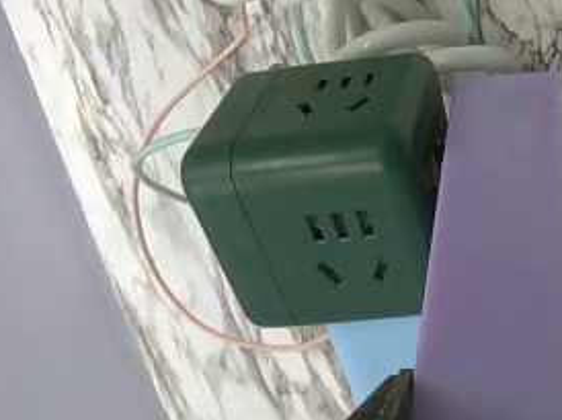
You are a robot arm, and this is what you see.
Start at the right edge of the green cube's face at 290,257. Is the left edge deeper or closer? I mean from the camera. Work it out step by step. Normal (right, down, forward): (-0.30, 0.54, -0.79)
Result: deeper
